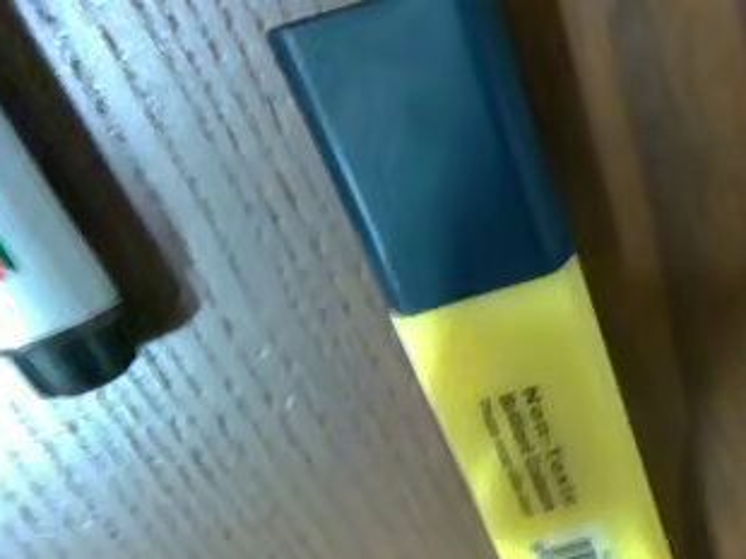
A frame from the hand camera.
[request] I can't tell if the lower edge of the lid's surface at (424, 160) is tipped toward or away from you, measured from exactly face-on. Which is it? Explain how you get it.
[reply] Normal (right, down, forward): [-0.14, 0.31, -0.94]
Result: away
